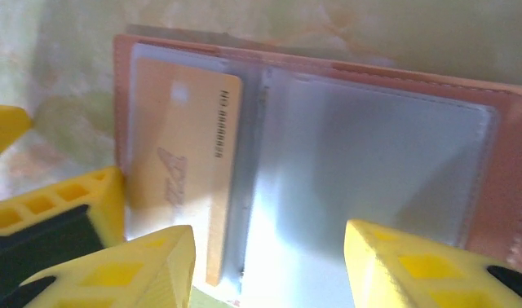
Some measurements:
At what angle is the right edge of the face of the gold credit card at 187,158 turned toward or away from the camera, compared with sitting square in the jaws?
Toward the camera by 29 degrees.

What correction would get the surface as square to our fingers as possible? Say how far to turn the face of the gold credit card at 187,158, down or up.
Turn it down by 17 degrees.

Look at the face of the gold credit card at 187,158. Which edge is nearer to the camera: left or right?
The right edge.

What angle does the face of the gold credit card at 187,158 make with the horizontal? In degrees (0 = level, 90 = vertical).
2 degrees.

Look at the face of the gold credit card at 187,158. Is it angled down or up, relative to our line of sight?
Down.

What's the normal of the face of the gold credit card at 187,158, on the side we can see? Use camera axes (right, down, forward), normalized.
(-0.50, 0.24, -0.83)

